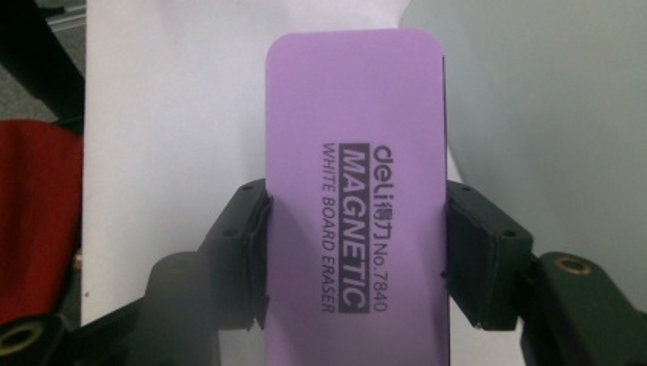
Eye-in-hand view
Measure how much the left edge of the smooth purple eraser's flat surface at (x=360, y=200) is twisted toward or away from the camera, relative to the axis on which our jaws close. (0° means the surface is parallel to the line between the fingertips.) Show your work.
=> Normal (right, down, forward): x=-0.09, y=-0.03, z=-1.00
Line between the fingertips: x=1.00, y=0.01, z=0.01
Result: 5 degrees away from the camera
